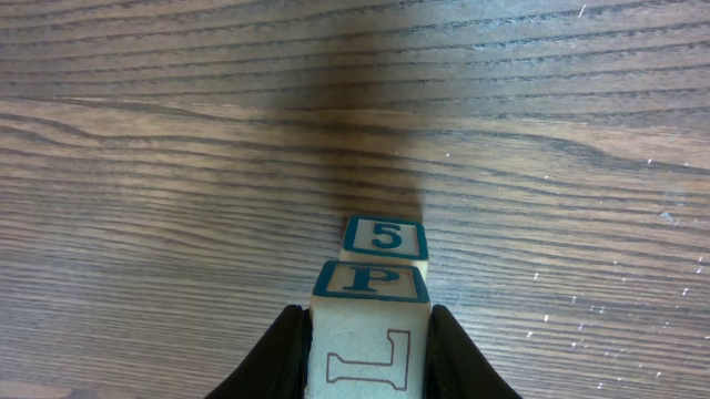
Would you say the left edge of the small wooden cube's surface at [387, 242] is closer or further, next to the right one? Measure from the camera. closer
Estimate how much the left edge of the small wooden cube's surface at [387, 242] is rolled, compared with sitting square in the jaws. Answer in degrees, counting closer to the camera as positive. 5
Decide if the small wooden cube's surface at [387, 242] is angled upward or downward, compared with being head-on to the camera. up
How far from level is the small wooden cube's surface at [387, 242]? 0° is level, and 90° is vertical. 88 degrees
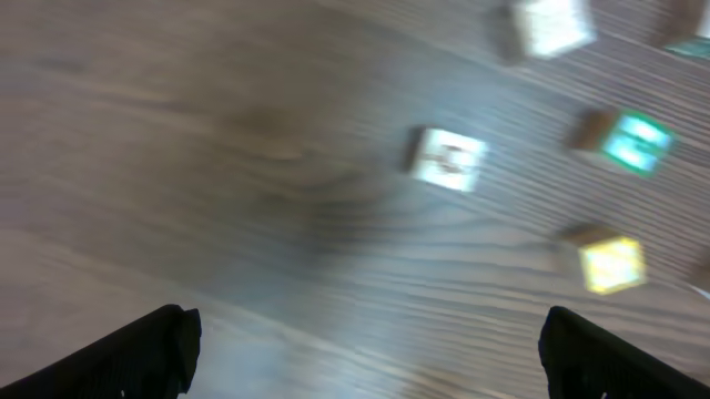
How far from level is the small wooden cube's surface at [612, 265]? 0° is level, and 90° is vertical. 5 degrees
